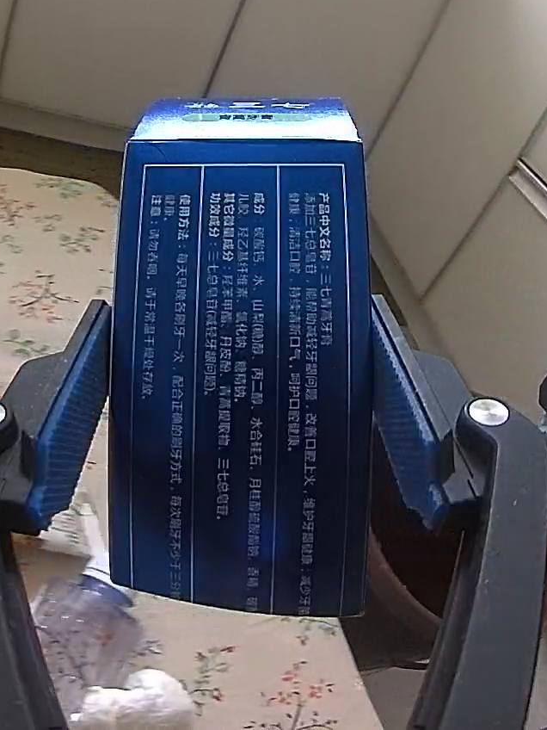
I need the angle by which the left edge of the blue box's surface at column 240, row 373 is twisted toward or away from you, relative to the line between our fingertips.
8 degrees away
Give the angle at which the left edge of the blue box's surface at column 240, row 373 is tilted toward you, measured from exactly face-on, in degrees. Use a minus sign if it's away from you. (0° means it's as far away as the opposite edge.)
-7
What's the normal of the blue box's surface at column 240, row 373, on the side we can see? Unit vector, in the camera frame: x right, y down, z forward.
x=-0.06, y=0.00, z=-1.00
